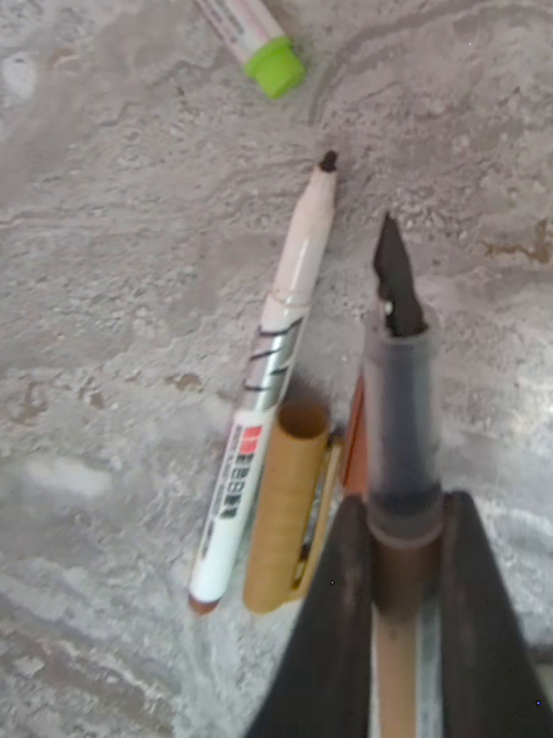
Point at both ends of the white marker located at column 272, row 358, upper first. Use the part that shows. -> column 331, row 151 and column 200, row 613
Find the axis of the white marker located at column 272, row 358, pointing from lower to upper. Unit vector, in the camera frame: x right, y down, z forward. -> (0.22, -0.75, -0.63)
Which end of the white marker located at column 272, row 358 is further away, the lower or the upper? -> Lower.
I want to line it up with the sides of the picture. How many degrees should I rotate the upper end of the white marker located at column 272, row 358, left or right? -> Turn it left by 16 degrees.
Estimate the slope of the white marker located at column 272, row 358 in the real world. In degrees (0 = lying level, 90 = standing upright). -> 2 degrees.
